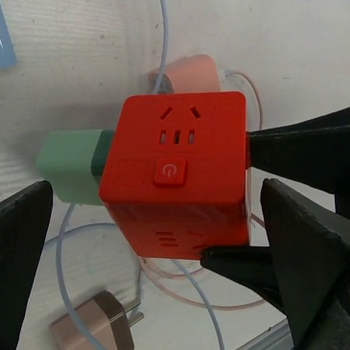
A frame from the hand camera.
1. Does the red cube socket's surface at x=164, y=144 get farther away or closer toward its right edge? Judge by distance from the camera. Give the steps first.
Normal (right, down, forward): (-0.19, -0.53, -0.83)
Result: Closer.
